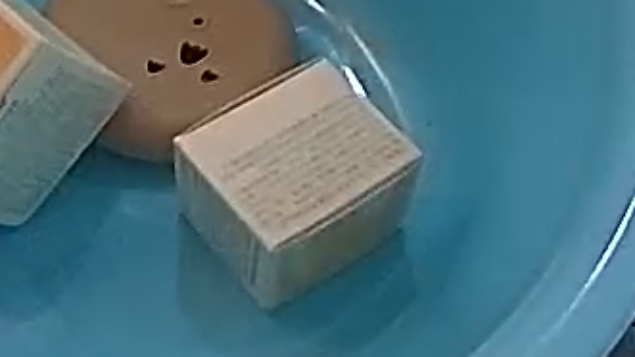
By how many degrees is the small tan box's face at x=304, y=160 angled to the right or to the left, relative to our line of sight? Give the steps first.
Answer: Normal (right, down, forward): x=0.08, y=-0.42, z=-0.90
Result: Right by 5°
